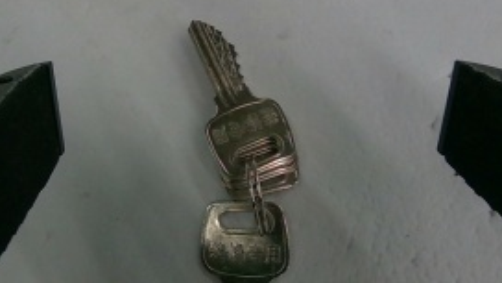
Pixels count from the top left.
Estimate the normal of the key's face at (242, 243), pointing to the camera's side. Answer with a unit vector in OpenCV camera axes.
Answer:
[0.03, -0.16, -0.99]
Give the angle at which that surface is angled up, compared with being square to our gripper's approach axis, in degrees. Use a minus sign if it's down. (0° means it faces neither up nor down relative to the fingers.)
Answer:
38
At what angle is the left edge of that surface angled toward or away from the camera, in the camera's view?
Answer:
toward the camera by 1 deg
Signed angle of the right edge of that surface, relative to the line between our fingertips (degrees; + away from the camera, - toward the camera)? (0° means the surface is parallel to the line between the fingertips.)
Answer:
-5
